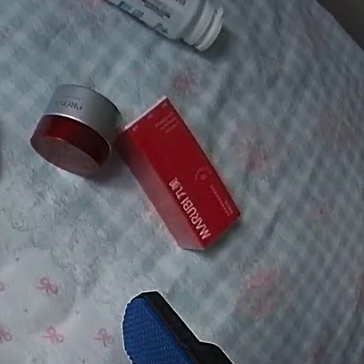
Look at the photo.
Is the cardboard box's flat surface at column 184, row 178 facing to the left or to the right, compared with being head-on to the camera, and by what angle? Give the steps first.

Normal (right, down, forward): x=0.45, y=-0.08, z=-0.89
Result: 27° right

